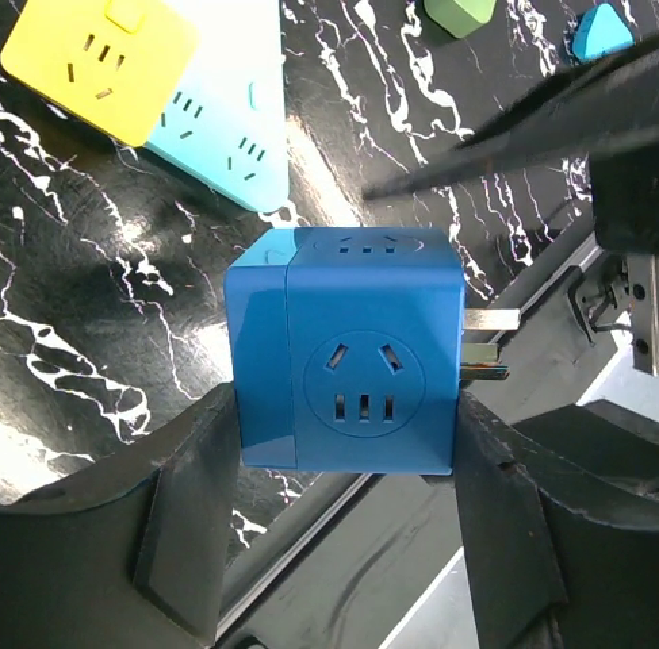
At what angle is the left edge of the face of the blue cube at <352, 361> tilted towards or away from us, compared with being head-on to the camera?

4 degrees away

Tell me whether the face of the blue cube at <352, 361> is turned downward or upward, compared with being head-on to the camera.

Down

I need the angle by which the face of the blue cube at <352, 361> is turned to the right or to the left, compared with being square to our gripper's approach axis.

4 degrees left

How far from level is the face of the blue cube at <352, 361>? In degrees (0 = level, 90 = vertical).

36 degrees

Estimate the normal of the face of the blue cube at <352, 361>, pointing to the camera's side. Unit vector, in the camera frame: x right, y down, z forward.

x=-0.10, y=0.30, z=-0.95

